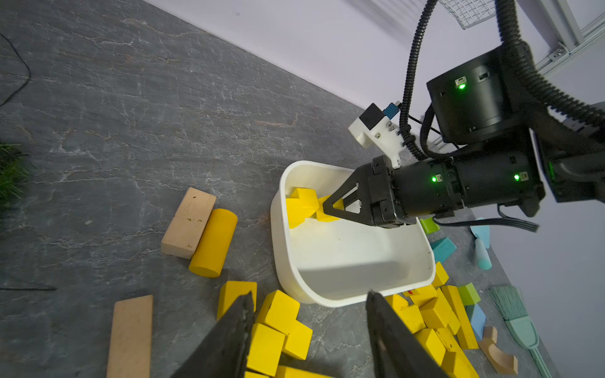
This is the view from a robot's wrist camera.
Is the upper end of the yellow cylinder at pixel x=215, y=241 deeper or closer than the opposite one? deeper
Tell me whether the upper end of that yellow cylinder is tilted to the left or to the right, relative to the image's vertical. right
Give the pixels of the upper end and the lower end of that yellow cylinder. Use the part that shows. x=228, y=210 and x=202, y=276
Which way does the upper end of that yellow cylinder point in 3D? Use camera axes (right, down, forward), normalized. x=0.14, y=-0.79, z=0.60
